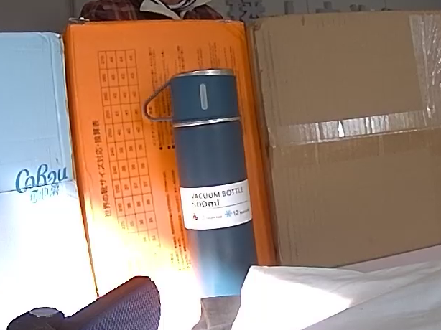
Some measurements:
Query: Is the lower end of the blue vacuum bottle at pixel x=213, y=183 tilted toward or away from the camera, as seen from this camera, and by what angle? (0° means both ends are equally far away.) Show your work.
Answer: Ends: lower x=229, y=297; upper x=200, y=69
Axis, upper to lower (right, down, forward): (0.12, 0.99, 0.08)
Result: Away by 7°
